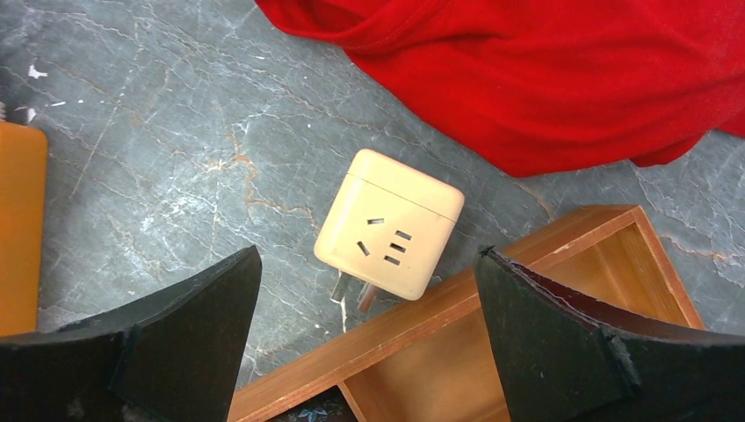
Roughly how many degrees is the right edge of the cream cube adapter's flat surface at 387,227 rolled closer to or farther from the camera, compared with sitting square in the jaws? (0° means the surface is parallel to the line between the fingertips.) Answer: 0 degrees
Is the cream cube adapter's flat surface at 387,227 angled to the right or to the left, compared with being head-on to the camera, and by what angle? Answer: 3 degrees right
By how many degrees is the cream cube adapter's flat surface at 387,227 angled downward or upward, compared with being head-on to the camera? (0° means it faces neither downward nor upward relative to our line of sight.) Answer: 3 degrees down
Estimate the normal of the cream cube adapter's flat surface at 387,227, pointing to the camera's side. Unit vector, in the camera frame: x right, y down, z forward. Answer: (0.01, 0.02, -1.00)
